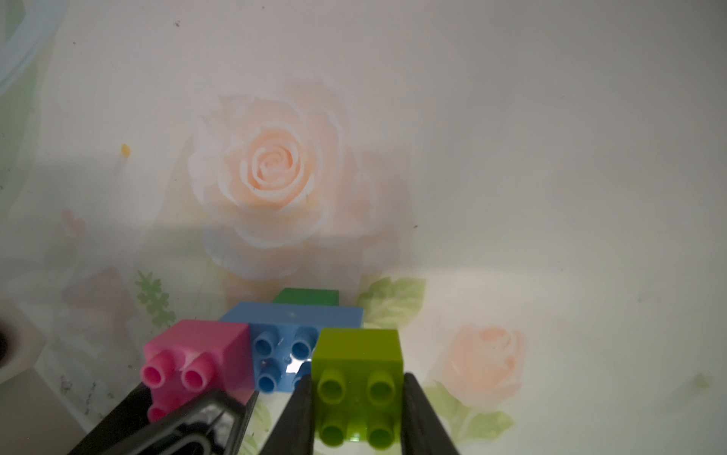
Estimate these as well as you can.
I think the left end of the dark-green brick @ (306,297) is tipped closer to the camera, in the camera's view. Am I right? Nope.
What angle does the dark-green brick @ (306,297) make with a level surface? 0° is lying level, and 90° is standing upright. 1°.
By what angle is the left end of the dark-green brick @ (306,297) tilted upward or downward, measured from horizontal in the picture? Up by 3°.
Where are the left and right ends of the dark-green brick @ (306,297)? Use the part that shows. (272,295) and (339,298)
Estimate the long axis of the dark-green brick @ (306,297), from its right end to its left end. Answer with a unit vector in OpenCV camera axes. x=-0.99, y=-0.01, z=0.12
